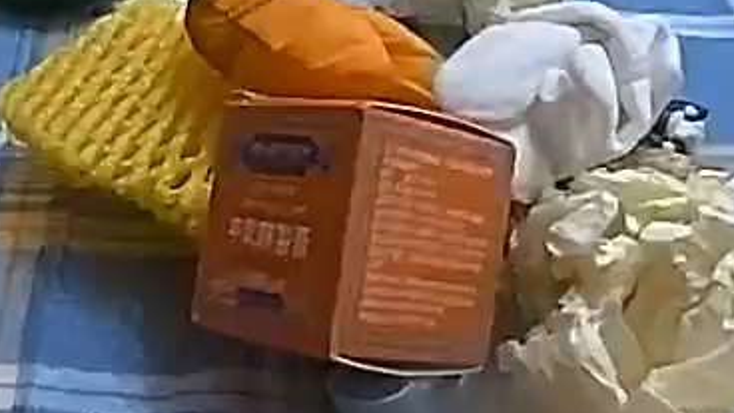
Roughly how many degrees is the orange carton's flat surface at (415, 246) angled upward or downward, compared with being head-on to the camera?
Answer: 7 deg down
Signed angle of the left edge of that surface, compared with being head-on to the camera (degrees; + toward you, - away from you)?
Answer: 44
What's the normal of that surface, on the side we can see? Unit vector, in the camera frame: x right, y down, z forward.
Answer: [0.66, 0.06, -0.75]
